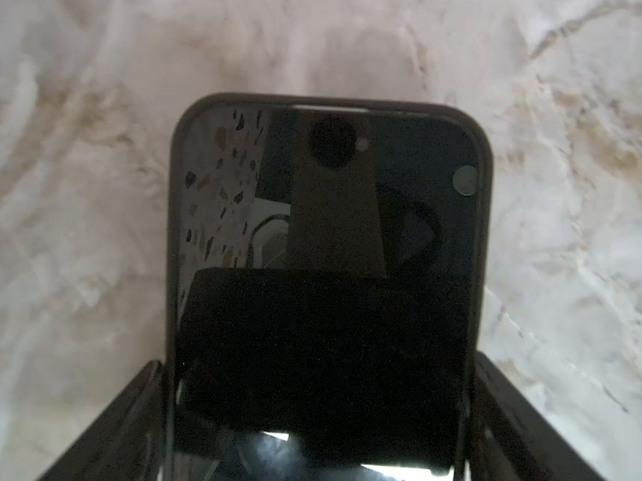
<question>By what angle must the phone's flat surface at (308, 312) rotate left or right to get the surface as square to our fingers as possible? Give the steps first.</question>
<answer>Normal (right, down, forward): [0.04, 0.23, -0.97]
Fingers: [-0.04, -0.60, 0.80]
Result: 0°</answer>
